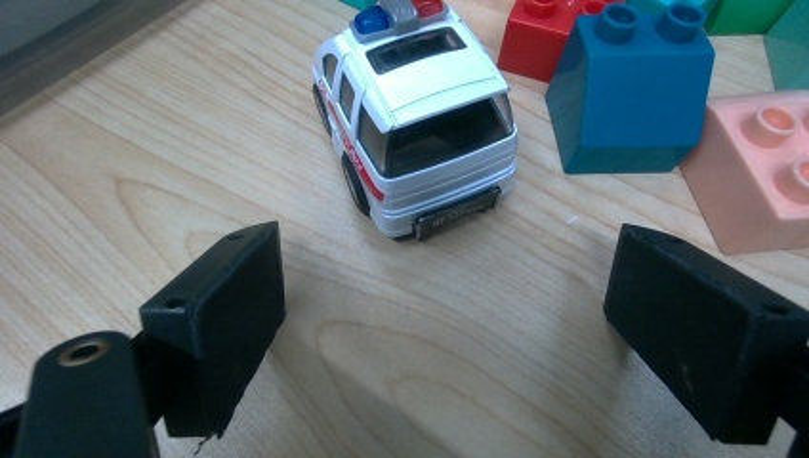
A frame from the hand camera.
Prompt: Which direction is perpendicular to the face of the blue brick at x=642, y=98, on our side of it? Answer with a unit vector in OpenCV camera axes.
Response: (-0.01, 0.30, -0.95)

